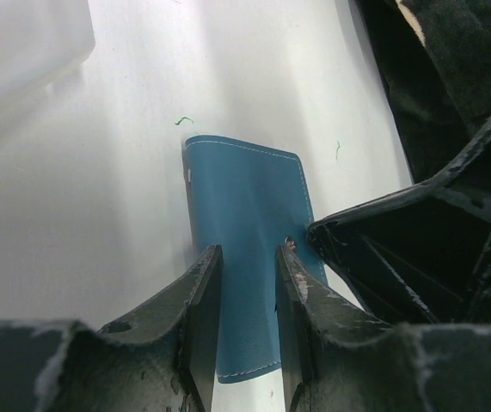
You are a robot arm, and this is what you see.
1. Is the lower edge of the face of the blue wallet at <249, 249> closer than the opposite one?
Yep
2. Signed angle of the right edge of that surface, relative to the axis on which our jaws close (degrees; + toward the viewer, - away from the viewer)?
-39
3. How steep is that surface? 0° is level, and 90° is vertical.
5°
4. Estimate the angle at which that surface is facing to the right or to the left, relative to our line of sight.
To the right by 39°
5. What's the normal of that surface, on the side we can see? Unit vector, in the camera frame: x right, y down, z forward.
(0.61, -0.20, -0.76)
